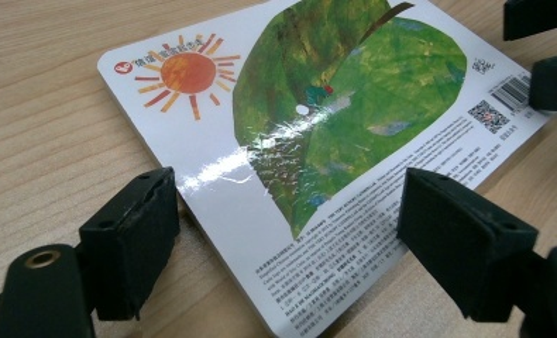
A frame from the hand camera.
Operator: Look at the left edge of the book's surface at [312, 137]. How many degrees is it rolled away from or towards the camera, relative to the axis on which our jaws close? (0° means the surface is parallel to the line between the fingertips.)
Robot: Towards by 8°.
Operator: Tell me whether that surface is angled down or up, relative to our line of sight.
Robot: Up.
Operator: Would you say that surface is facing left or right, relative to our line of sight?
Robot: Right.
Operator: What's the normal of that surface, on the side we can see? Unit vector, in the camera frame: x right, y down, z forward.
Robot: [0.19, -0.45, -0.87]
